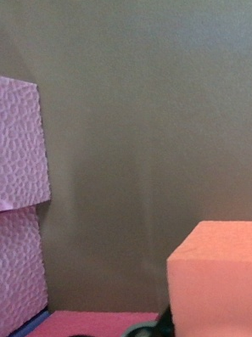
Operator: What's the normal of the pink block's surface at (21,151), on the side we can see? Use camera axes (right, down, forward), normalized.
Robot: [0.89, -0.02, -0.45]
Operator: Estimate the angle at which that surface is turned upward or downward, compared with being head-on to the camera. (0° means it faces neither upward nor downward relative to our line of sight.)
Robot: Up by 4 degrees
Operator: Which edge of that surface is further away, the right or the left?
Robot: Right
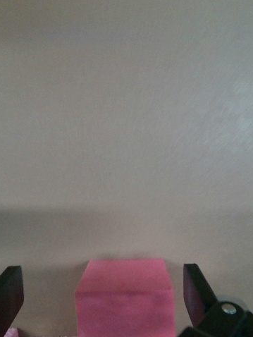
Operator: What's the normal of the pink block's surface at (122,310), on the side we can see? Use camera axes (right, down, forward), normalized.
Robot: [-0.02, 0.03, -1.00]
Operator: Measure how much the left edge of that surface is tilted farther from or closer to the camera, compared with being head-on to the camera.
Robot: Farther by 2 degrees
